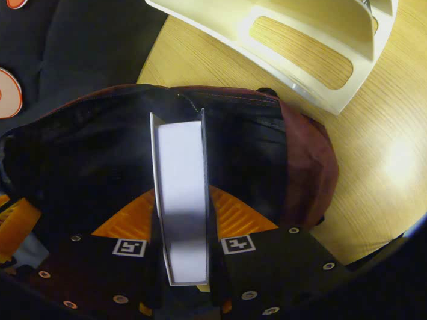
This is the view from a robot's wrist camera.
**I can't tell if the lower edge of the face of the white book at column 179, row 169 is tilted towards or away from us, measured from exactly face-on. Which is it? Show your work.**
Normal (right, down, forward): (0.07, 0.12, -0.99)
Result: away

